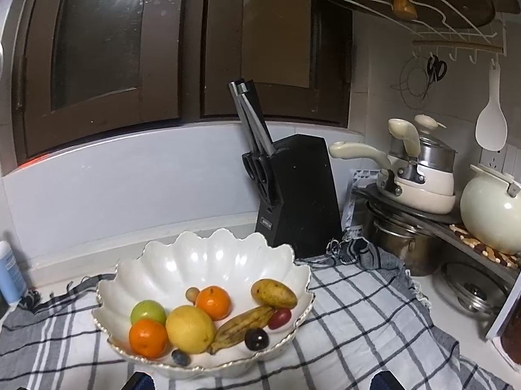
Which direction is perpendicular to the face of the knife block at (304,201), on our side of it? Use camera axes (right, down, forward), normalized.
x=0.38, y=0.25, z=-0.89
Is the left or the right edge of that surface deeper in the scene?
the right edge
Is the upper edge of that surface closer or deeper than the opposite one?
closer
